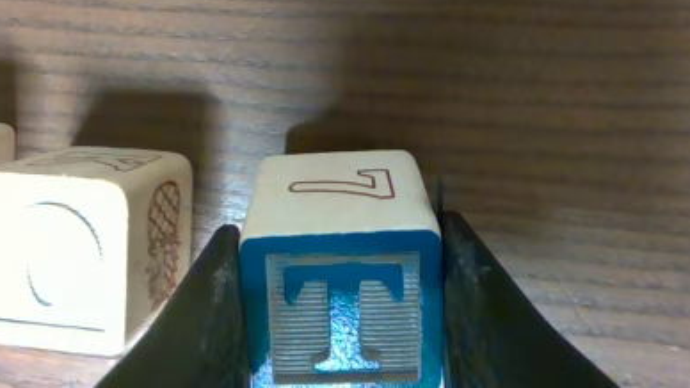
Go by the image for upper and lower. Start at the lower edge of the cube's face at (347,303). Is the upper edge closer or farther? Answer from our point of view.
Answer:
closer
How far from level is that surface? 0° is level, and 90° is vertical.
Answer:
11 degrees
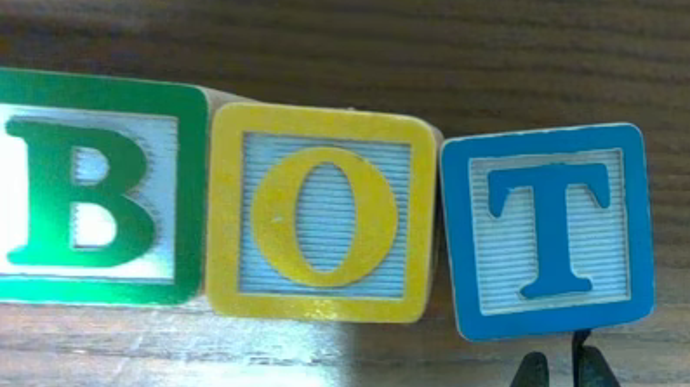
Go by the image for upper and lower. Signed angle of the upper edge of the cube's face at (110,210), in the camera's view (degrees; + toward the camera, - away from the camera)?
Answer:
5
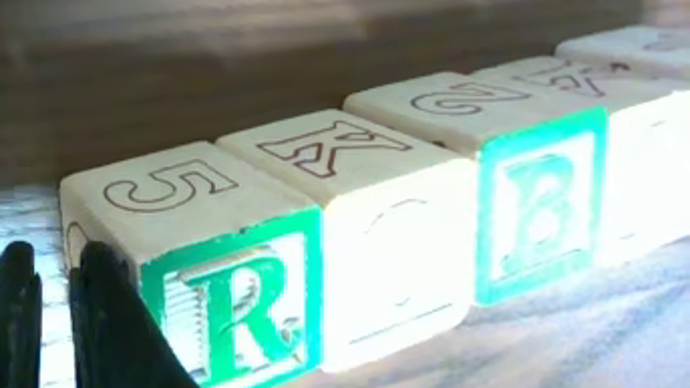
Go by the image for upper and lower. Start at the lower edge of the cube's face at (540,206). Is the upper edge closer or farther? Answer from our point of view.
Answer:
closer
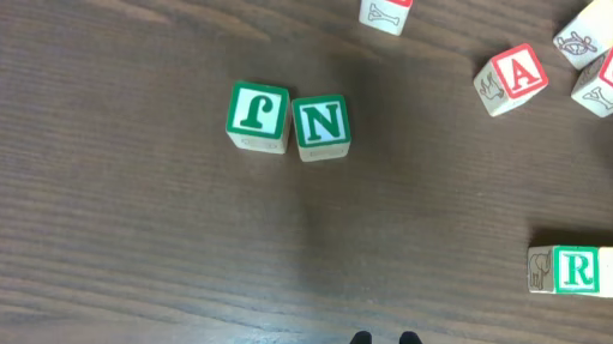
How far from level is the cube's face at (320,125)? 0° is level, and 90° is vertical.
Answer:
1 degree
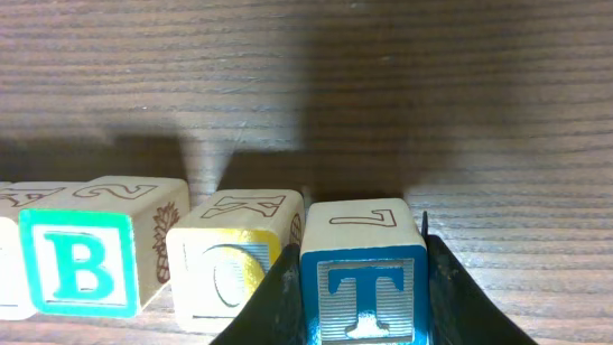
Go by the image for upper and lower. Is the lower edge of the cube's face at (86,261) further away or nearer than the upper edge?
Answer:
further away
